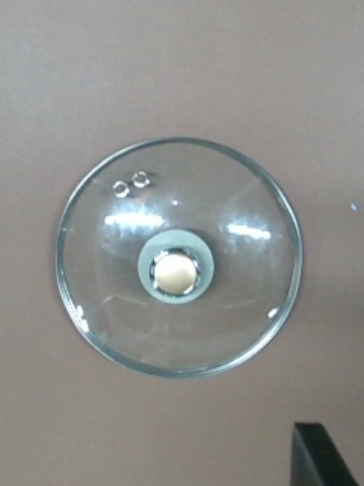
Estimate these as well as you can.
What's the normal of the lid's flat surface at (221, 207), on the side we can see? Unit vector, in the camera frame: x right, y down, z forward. [0.01, 0.17, -0.99]
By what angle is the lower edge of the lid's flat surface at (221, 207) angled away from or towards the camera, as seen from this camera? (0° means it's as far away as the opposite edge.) Away by 6 deg
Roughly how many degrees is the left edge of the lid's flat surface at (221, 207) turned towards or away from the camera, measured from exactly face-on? Towards by 4 deg
